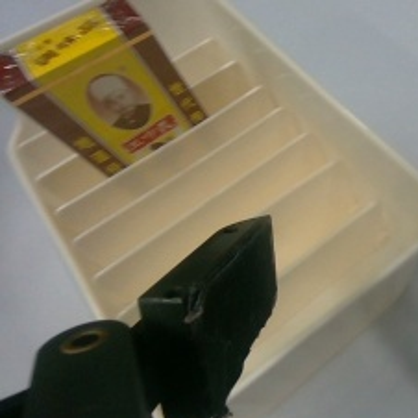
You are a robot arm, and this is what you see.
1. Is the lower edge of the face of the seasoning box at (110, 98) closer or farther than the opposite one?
Farther
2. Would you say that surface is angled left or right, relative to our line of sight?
Right
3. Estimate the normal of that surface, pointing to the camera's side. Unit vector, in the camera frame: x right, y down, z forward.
(0.48, 0.67, -0.57)
